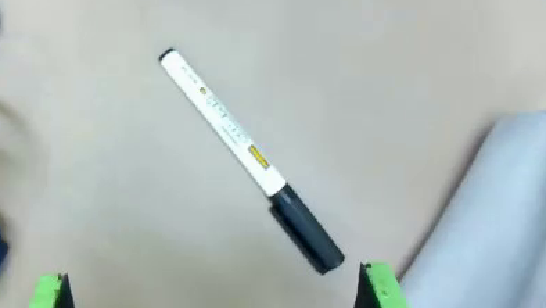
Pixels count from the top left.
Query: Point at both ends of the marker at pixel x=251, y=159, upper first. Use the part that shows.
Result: x=166, y=52 and x=334, y=268
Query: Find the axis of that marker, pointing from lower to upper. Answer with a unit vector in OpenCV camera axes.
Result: x=-0.61, y=-0.79, z=-0.07
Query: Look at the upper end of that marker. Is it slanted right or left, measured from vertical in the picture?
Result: Left
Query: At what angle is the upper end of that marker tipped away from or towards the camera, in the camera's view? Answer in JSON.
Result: {"direction": "towards", "degrees": 3}
